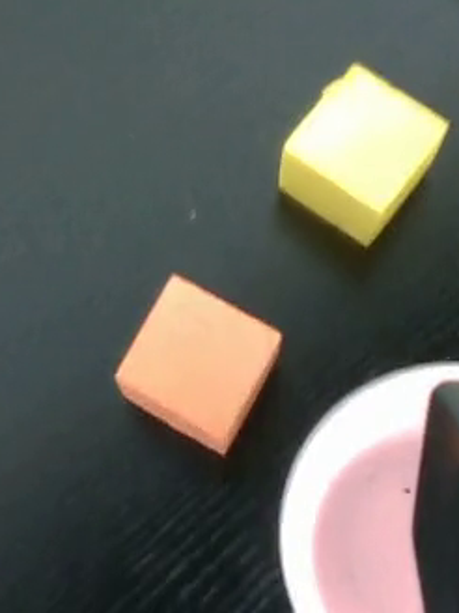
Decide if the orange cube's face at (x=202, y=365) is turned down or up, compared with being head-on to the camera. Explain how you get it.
Normal (right, down, forward): (-0.02, -0.21, -0.98)
Result: up
